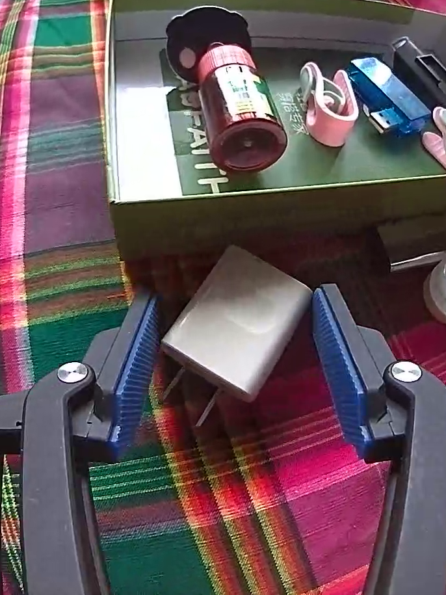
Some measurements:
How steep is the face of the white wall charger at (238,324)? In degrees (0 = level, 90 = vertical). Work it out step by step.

Normal (right, down, forward): [0.06, -0.34, -0.94]
Up: [0.12, -0.37, -0.92]
Result: 4°

